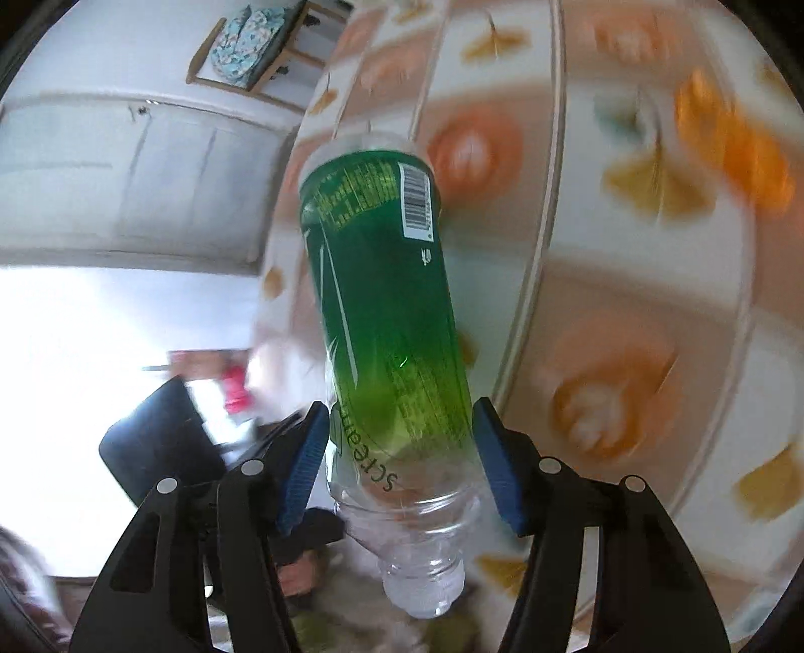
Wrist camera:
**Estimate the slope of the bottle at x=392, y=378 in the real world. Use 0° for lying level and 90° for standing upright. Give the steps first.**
Ends: lower x=430, y=617; upper x=359, y=134
Axis, upper to lower (right, down, forward): (0.14, 0.99, -0.09)
Up: (-0.67, -0.03, -0.74)
Result: 4 degrees.

